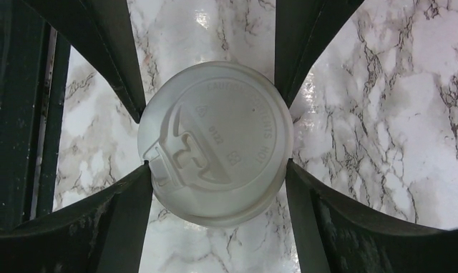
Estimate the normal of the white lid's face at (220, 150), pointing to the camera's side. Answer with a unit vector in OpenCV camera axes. [-0.05, -0.06, -1.00]
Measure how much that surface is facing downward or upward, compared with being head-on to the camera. 1 degree upward
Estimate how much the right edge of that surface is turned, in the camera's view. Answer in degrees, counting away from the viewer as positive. -5
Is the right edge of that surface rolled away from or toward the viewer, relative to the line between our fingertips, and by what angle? 2 degrees toward the viewer
